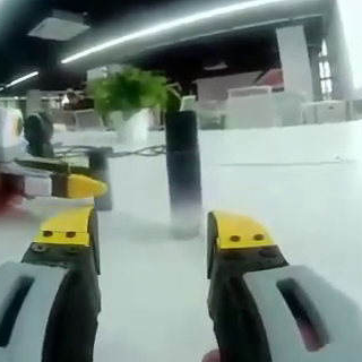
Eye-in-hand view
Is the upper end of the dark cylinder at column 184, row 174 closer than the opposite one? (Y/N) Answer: Y
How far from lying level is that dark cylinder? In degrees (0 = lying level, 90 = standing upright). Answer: 88°
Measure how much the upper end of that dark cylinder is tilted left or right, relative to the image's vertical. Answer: 5° left
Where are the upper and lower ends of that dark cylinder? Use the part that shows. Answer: column 178, row 112 and column 188, row 237
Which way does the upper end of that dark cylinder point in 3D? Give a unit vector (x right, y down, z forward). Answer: x=-0.08, y=-0.96, z=-0.28
